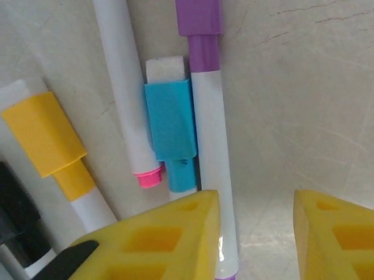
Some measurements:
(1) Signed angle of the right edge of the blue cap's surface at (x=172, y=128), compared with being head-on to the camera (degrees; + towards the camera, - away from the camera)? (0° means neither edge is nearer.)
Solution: 17
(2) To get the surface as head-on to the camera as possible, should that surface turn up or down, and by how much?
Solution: turn it 15 degrees up
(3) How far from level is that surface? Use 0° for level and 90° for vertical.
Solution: 1 degree
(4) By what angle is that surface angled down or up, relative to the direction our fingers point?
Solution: 19 degrees up
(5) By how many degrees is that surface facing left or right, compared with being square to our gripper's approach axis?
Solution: 2 degrees left
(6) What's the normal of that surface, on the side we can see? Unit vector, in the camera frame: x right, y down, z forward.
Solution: [-0.24, 0.29, -0.93]
